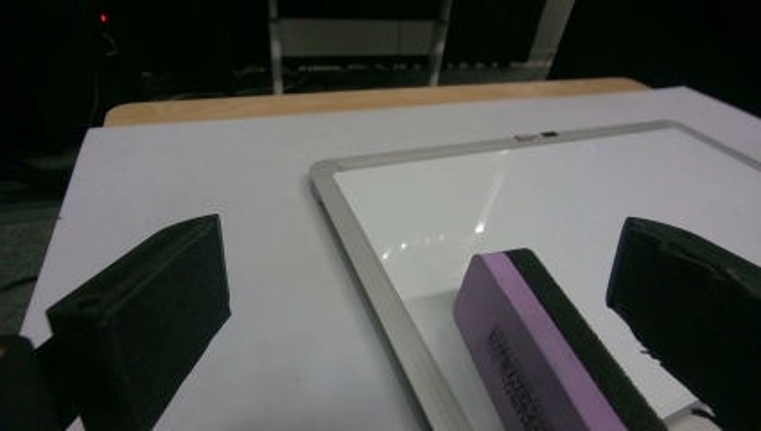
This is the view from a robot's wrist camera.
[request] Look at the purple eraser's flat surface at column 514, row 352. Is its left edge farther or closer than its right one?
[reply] Farther.
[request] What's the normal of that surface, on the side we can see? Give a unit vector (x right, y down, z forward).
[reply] (-0.96, 0.04, -0.27)
